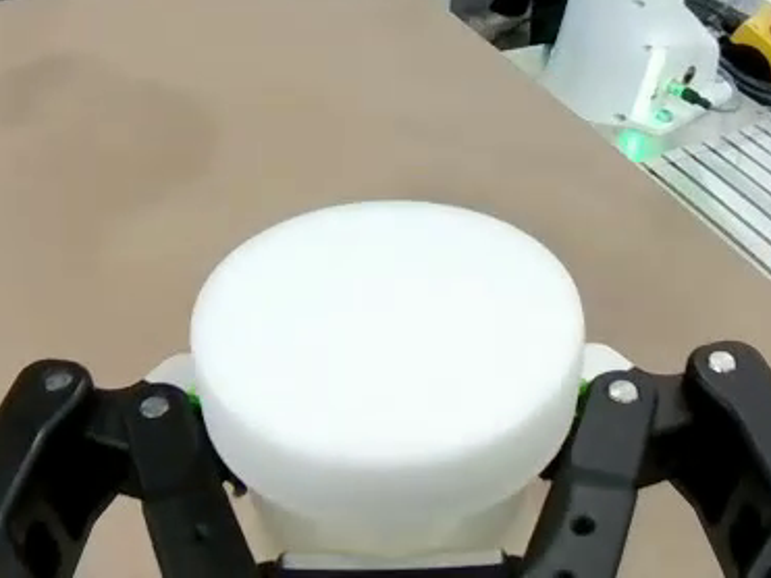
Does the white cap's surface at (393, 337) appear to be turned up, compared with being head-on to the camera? Yes.
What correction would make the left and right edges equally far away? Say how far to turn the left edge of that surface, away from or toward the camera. Turn it 4° toward the camera.
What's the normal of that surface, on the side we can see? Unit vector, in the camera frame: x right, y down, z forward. x=-0.06, y=-0.73, z=-0.68
